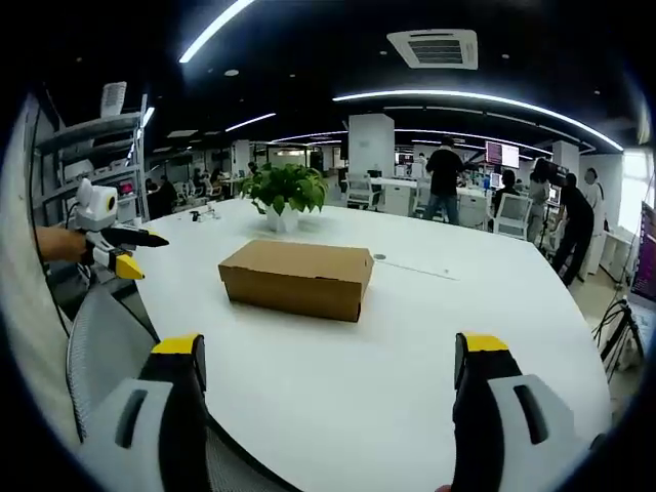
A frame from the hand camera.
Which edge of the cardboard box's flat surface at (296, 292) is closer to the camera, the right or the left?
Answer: Right
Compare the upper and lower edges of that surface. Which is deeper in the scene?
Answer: Lower
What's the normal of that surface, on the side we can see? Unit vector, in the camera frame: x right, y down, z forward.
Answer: x=-0.22, y=0.39, z=-0.89
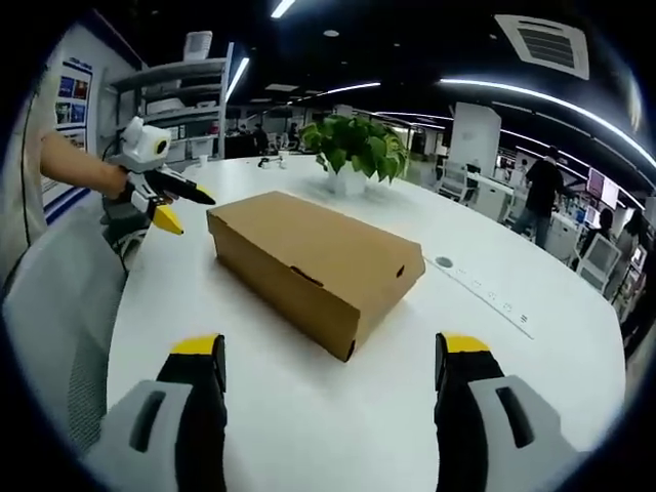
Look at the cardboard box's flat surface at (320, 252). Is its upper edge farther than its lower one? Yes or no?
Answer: Yes
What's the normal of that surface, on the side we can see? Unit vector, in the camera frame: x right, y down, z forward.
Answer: x=0.08, y=-0.86, z=-0.50
